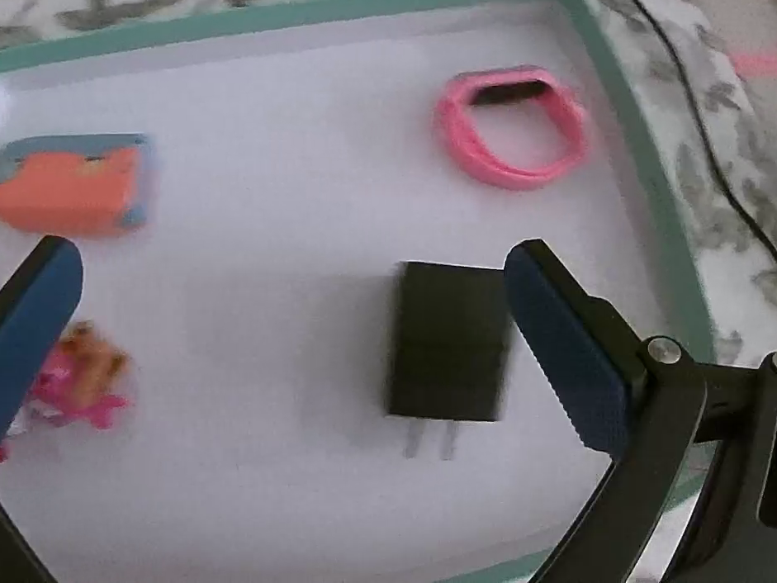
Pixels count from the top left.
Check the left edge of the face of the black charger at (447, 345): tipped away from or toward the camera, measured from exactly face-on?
Toward
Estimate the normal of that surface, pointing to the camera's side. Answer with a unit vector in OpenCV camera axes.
(0.09, -0.07, -0.99)
